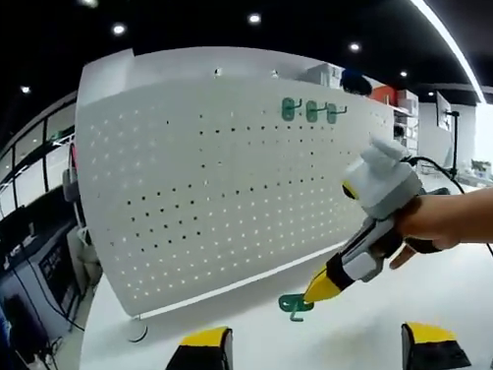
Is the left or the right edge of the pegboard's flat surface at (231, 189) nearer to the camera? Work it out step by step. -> Normal (right, down, forward): (0.34, 0.13, -0.93)
Result: Left.
